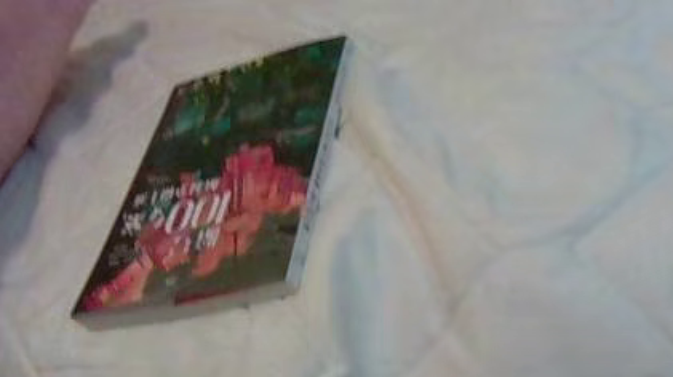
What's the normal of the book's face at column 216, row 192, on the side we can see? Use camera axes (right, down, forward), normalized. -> (-0.47, -0.66, -0.59)
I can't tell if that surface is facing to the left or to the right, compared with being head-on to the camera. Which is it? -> Left
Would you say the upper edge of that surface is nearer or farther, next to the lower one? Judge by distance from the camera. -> Farther
